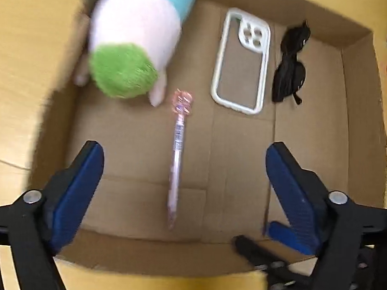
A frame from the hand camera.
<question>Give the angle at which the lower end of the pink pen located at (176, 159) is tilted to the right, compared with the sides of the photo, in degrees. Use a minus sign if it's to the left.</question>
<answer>-6</answer>
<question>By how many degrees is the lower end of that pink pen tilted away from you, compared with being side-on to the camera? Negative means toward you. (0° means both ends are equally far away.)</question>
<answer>-4</answer>
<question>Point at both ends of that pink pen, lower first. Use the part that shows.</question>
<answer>(170, 229) and (183, 90)</answer>
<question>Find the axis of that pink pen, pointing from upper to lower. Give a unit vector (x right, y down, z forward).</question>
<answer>x=-0.08, y=0.99, z=-0.13</answer>
